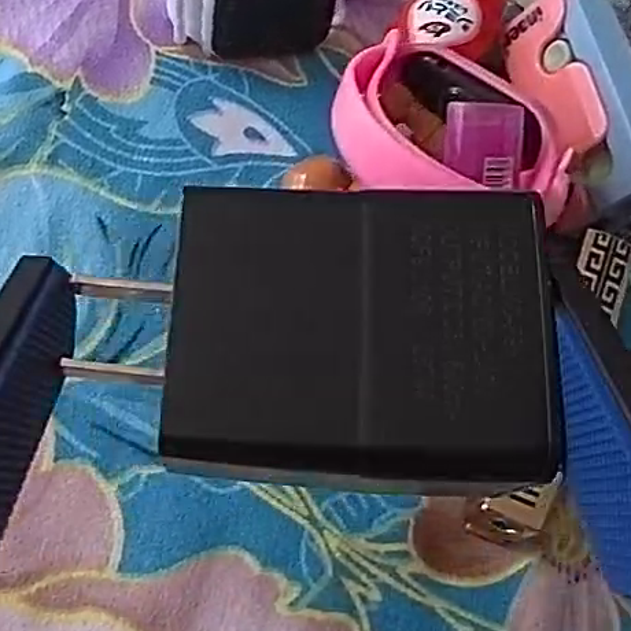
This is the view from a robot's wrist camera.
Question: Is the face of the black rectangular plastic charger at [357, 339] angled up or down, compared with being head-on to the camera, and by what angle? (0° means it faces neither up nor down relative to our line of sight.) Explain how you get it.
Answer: Normal (right, down, forward): (0.03, -0.26, -0.97)
Result: up by 13°

